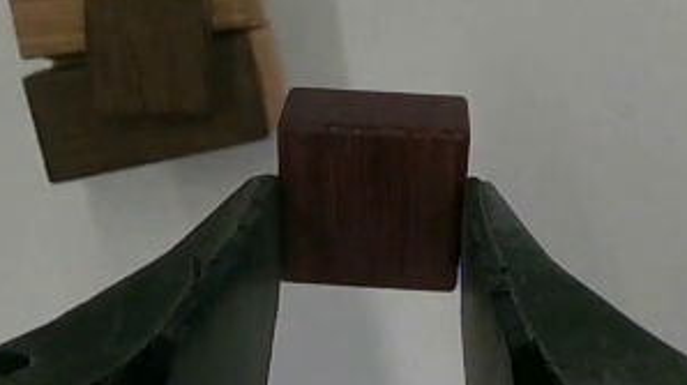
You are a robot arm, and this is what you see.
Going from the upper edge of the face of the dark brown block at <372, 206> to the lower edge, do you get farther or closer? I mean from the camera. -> farther
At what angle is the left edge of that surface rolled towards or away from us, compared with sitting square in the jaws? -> towards by 1°
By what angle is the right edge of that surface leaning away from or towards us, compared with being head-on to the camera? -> towards by 1°
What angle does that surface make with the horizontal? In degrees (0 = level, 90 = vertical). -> 13°
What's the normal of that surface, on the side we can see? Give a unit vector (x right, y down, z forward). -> [-0.05, 0.46, -0.89]
